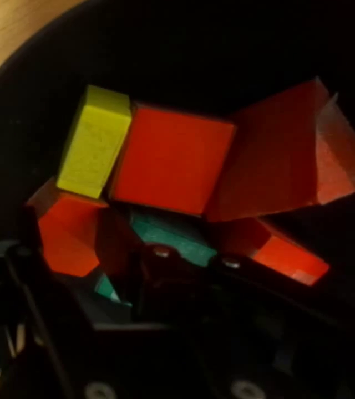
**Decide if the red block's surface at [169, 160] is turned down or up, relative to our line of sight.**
down

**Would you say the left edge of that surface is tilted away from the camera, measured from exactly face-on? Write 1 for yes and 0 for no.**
0

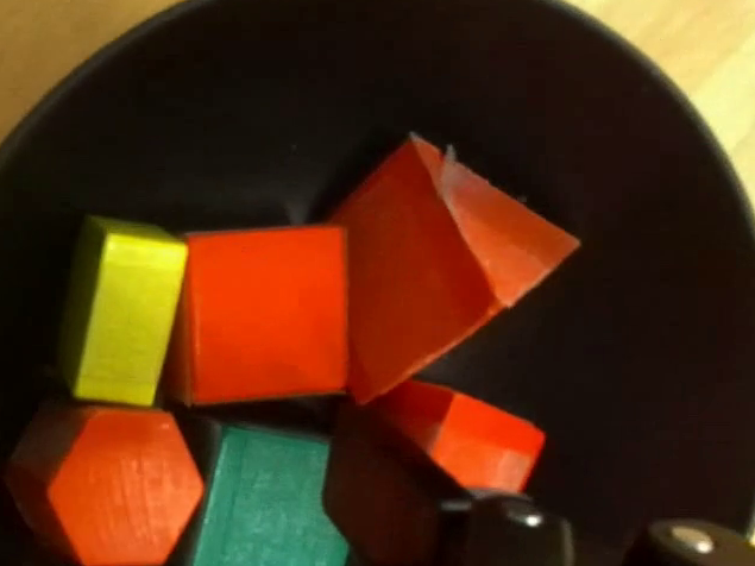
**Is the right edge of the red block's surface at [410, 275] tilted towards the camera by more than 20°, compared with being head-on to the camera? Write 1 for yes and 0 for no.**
1

